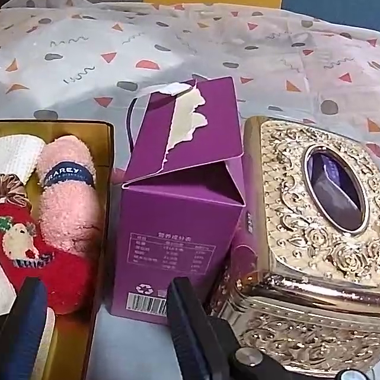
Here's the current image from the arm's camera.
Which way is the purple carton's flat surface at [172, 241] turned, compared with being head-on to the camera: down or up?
down
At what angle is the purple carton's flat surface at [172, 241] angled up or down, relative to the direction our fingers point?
24 degrees down
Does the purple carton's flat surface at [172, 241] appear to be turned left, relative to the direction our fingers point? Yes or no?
yes
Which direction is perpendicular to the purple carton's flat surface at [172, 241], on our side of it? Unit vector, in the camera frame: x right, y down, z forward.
[-0.01, 0.62, -0.78]
